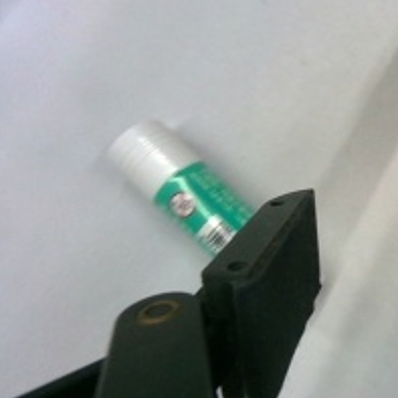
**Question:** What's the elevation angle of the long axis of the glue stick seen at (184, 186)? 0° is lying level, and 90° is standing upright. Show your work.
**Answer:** Ends: right (236, 235); left (126, 131)
Axis, left to right (right, down, forward): [0.65, 0.69, -0.31]
Up: [-0.24, -0.15, -0.96]
Result: 2°.

